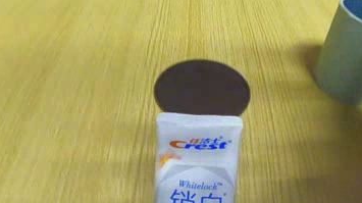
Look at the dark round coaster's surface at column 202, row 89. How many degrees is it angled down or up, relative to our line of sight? Up by 44 degrees.
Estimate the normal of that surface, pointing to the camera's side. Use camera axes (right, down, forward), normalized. [0.00, -0.66, -0.75]
